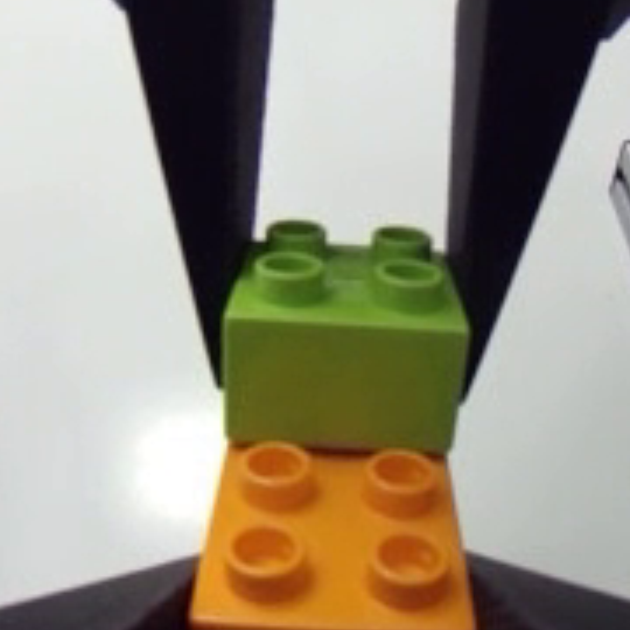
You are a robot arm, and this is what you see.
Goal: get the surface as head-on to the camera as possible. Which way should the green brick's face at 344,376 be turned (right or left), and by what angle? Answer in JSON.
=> {"turn": "right", "degrees": 1}
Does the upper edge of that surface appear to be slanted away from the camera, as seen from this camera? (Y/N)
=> N
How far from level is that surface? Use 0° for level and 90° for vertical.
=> 61°
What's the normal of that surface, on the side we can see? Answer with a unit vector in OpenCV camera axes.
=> [-0.05, 0.36, -0.93]
